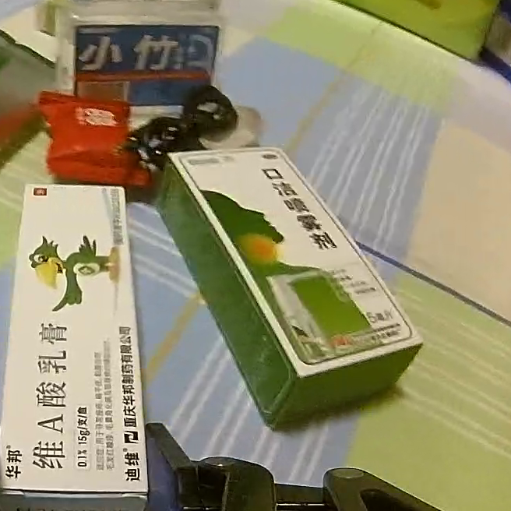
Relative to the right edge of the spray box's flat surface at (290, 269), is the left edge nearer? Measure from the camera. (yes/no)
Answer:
Yes.
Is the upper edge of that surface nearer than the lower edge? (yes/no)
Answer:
No.
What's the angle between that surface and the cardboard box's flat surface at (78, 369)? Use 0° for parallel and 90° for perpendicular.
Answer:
2°.
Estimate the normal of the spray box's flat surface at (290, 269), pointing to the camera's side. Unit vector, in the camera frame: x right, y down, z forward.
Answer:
[0.26, -0.71, -0.66]
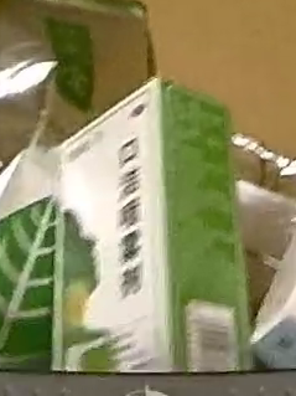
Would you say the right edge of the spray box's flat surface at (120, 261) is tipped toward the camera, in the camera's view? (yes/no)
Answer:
Yes.
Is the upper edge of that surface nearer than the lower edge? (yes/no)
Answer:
No.
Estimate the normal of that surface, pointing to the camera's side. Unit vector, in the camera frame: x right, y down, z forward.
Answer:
[-0.72, -0.33, -0.61]
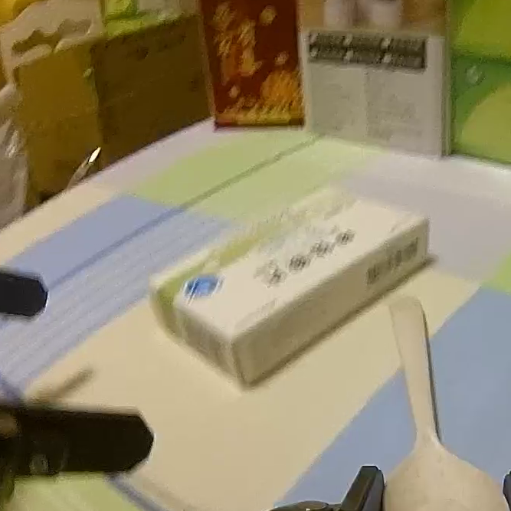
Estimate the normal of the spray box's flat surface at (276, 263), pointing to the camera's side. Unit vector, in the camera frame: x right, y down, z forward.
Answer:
[-0.17, -0.85, -0.49]
